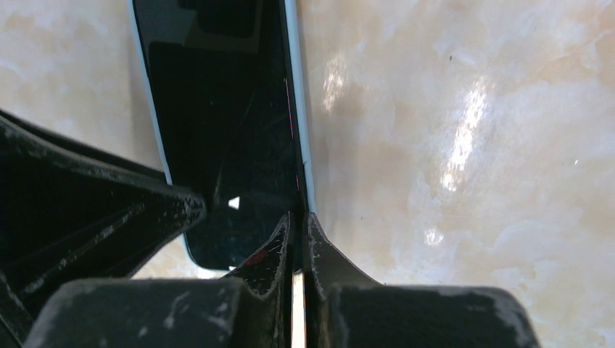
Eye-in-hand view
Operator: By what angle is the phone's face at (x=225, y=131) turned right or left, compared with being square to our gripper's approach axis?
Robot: left by 13°
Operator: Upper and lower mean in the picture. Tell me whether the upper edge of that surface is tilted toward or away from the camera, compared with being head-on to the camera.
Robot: toward
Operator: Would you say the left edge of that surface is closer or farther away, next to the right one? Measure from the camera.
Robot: farther away
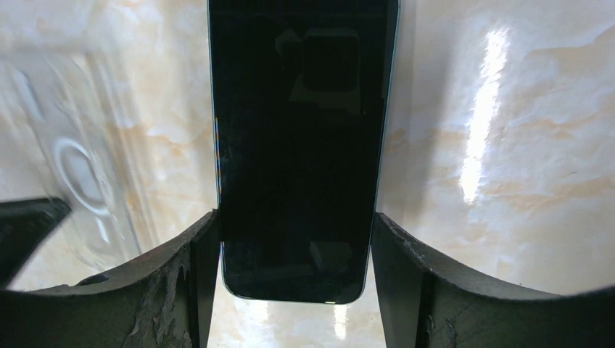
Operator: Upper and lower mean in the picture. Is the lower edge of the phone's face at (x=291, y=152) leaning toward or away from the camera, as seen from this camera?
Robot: away
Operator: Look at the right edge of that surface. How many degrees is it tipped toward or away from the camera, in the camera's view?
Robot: toward by 5°
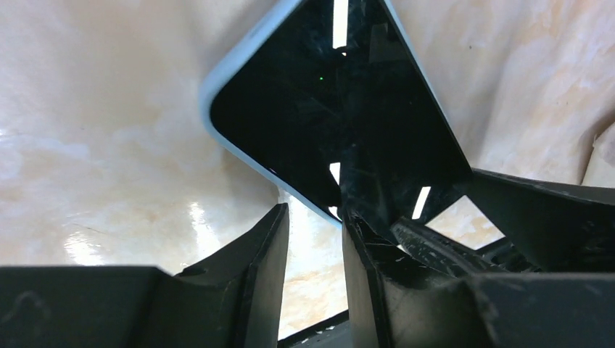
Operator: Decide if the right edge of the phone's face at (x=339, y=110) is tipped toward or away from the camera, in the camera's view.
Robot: away
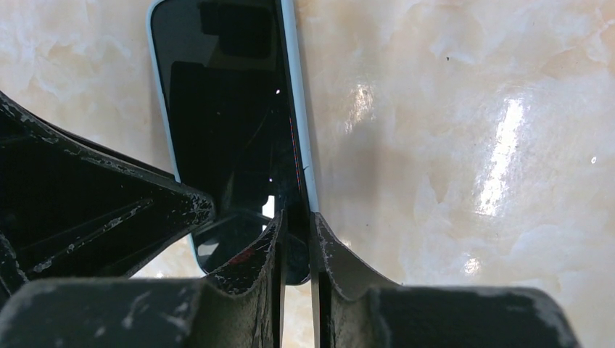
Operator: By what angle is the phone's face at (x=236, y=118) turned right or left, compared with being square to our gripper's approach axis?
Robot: left by 20°
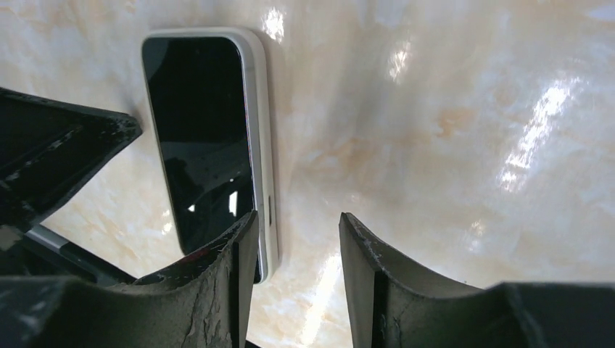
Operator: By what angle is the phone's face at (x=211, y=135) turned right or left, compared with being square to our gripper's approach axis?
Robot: left by 24°
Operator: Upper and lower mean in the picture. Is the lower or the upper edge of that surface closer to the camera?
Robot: upper
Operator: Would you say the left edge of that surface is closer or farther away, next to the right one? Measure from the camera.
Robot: farther away
